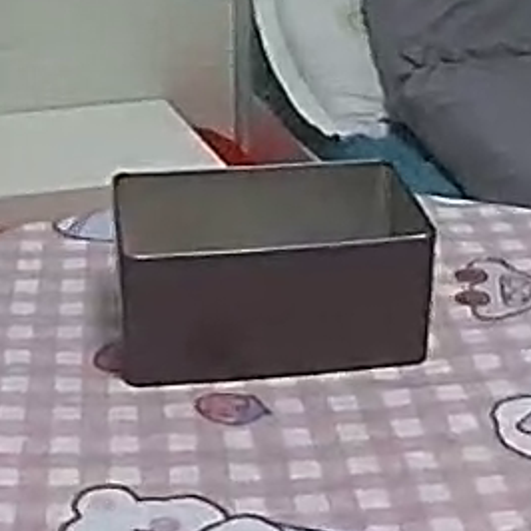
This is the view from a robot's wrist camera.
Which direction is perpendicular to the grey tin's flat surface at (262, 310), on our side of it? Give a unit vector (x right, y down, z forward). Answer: (0.16, 0.45, -0.88)
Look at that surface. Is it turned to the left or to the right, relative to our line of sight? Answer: To the right.
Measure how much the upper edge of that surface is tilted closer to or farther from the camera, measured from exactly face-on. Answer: 29 deg closer to the camera.
